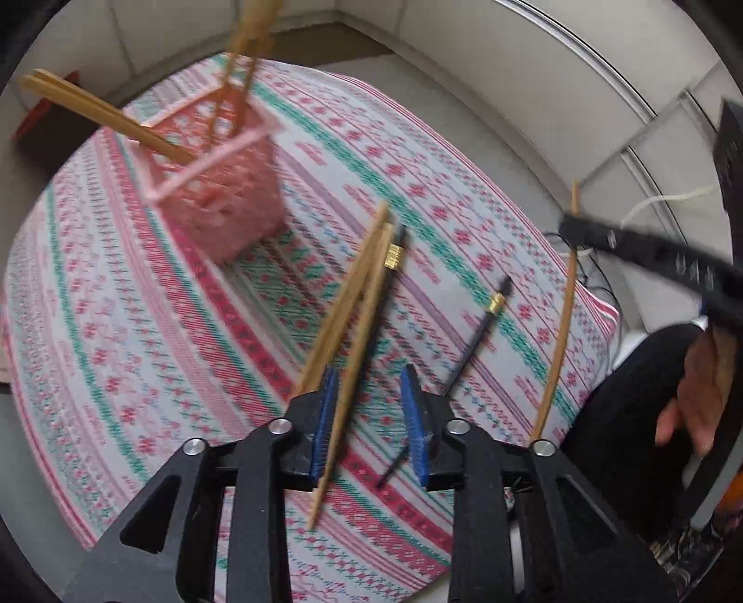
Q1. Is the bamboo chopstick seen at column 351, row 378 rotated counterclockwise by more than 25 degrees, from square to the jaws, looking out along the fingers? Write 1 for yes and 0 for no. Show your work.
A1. Ends: upper column 390, row 224; lower column 312, row 529
Axis, lower to upper (right, down, forward): x=0.24, y=-0.94, z=0.26
Fingers: x=-0.01, y=-0.26, z=0.97
Result: 0

